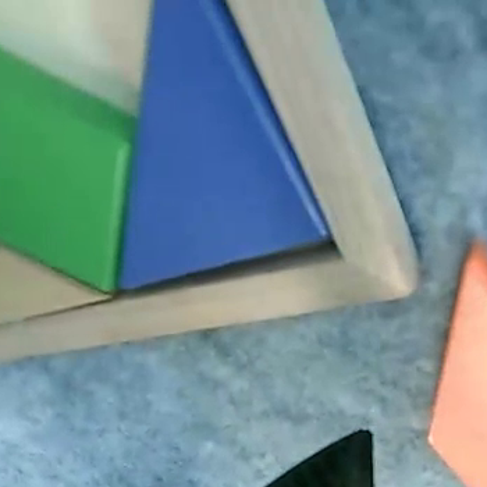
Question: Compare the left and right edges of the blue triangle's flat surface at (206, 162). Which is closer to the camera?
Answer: Right

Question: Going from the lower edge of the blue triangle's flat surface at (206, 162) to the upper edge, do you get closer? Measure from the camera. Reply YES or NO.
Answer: YES

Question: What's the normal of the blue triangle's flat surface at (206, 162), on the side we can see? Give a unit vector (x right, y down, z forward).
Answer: (-0.41, 0.49, -0.77)

